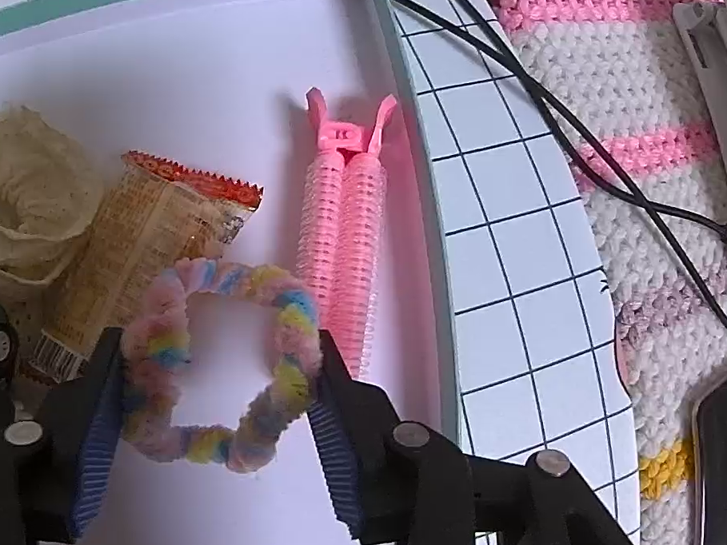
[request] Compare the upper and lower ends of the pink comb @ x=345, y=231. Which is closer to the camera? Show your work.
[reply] Ends: upper x=337, y=87; lower x=344, y=375
Axis, lower to upper (right, down, forward): [-0.02, -0.99, 0.12]
Result: The lower end
